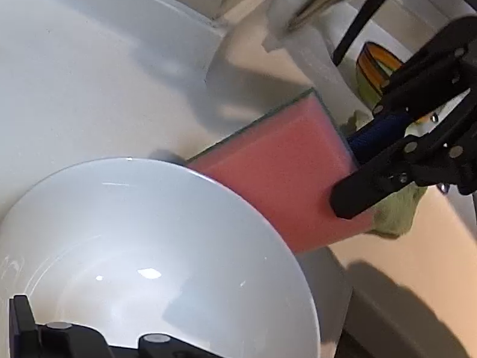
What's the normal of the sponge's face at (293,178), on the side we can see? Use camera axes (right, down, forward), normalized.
[-0.09, 0.46, -0.88]
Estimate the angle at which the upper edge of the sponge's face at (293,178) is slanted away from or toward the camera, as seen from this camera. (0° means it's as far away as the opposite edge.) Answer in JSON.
{"direction": "toward", "degrees": 27}
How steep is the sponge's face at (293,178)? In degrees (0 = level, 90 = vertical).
79 degrees
